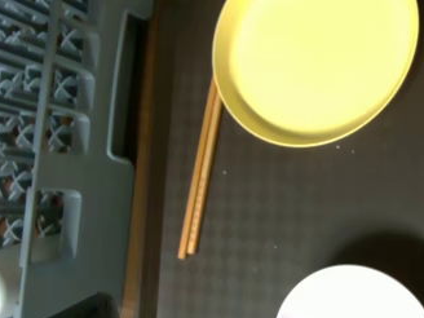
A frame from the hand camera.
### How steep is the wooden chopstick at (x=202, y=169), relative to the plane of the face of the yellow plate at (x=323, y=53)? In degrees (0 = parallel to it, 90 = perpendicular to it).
0°

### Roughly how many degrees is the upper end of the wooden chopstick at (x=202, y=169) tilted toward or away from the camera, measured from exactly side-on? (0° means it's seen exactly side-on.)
Toward the camera by 2°

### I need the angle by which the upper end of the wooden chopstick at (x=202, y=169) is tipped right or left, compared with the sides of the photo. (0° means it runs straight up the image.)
Right by 10°

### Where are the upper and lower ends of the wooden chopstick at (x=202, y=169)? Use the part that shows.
(x=218, y=80) and (x=186, y=259)

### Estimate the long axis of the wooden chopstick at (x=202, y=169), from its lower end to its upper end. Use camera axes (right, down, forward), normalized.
[0.18, -0.98, 0.00]

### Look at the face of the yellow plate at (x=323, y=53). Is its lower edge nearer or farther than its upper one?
Nearer

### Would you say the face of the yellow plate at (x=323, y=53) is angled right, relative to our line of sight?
No

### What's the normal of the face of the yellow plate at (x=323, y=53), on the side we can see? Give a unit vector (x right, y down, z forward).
[-0.58, -0.11, -0.81]

